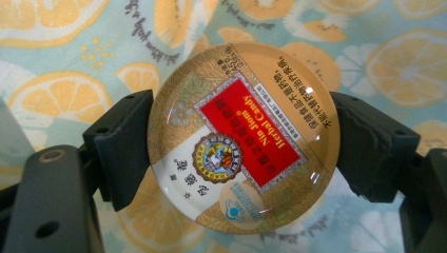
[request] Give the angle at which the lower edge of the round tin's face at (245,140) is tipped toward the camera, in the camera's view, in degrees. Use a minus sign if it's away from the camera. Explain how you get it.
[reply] Normal (right, down, forward): [-0.01, 0.03, -1.00]
Result: -5
